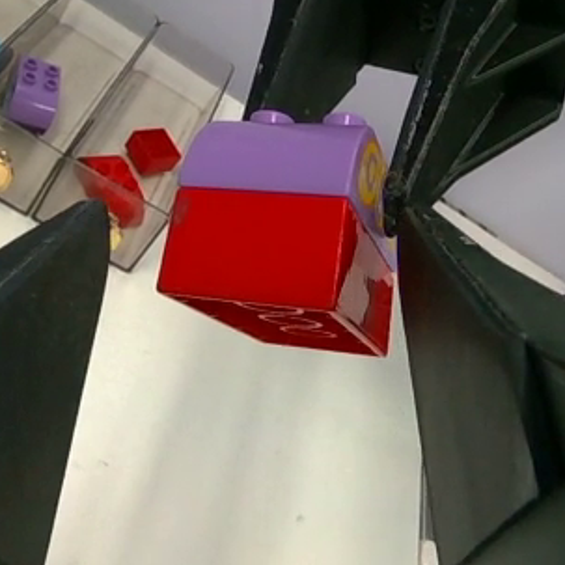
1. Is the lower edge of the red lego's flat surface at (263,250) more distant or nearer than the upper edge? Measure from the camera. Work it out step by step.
Normal (right, down, forward): (-0.26, -0.14, -0.95)
Result: nearer
